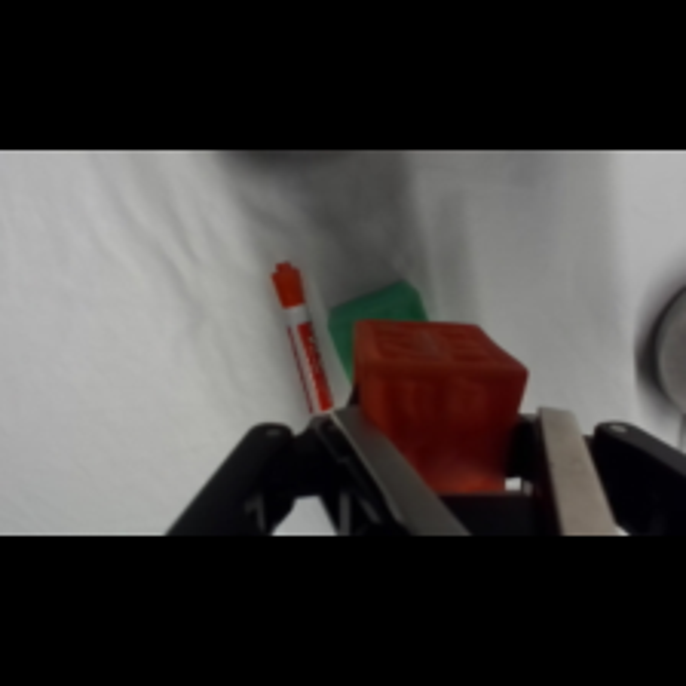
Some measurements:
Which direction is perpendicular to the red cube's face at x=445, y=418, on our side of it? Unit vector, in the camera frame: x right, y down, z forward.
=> (0.05, 0.26, -0.96)
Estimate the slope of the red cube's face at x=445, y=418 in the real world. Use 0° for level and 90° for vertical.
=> 4 deg
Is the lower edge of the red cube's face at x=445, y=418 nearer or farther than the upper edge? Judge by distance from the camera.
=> farther
